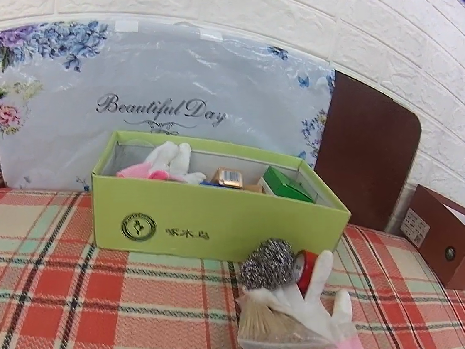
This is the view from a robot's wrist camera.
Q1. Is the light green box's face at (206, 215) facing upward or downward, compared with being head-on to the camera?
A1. down

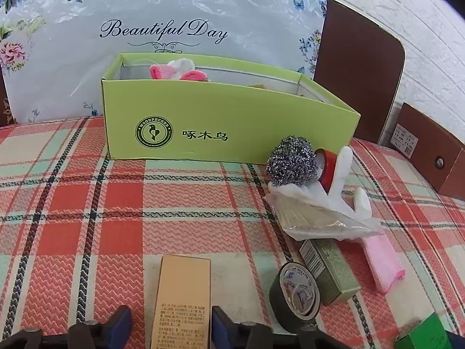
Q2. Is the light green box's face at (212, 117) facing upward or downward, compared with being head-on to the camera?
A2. down

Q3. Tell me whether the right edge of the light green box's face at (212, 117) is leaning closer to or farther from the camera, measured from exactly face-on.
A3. farther

